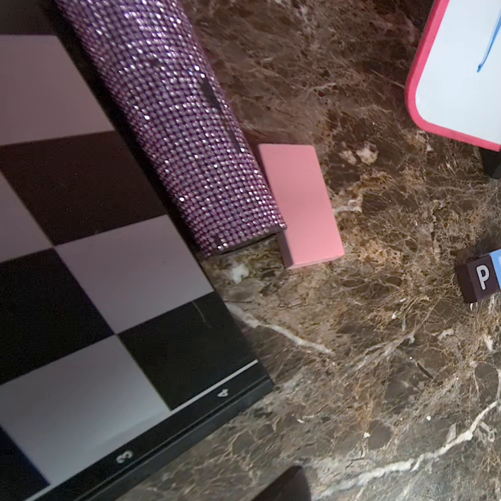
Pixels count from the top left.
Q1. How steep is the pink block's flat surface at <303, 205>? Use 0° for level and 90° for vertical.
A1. 1 degree

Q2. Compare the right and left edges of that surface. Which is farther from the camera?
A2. right

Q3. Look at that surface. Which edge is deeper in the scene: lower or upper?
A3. upper

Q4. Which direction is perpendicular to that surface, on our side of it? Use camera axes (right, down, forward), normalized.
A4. (0.20, -0.22, -0.96)

